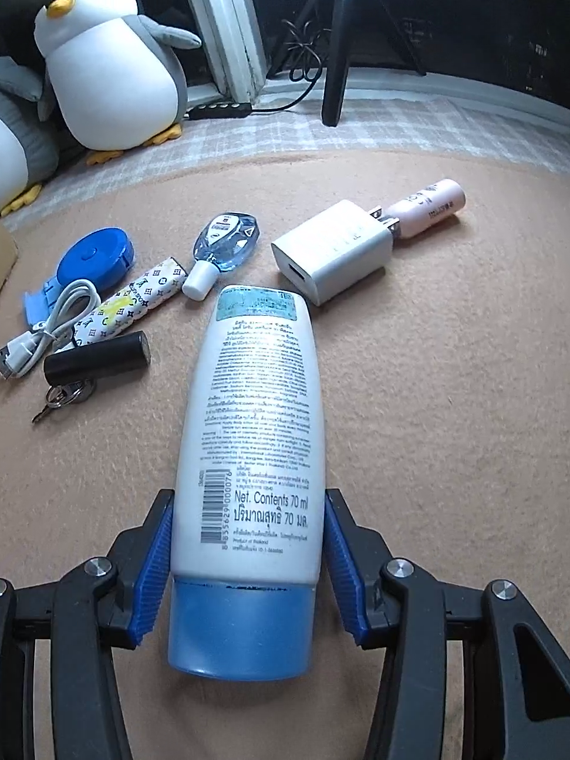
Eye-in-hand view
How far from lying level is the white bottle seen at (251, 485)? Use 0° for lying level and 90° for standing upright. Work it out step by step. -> Ends: upper (263, 287); lower (238, 680)
Axis, lower to upper (right, down, forward): [0.01, -0.86, 0.51]
Up: [-0.10, -0.45, -0.89]
Result: 4 deg
